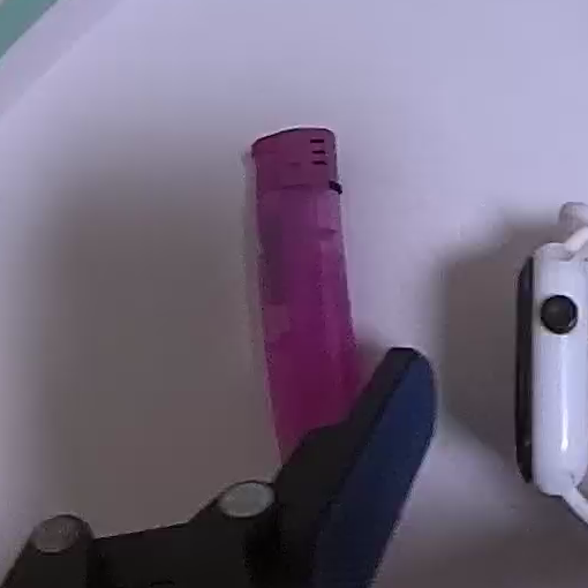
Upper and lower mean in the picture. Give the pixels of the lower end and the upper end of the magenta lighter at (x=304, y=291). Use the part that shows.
(x=323, y=453) and (x=296, y=127)
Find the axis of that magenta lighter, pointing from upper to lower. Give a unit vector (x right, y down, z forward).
(0.07, 0.98, -0.18)
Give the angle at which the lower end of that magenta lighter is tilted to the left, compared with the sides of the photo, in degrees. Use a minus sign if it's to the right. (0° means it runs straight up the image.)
-5
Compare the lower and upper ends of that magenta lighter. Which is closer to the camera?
Lower
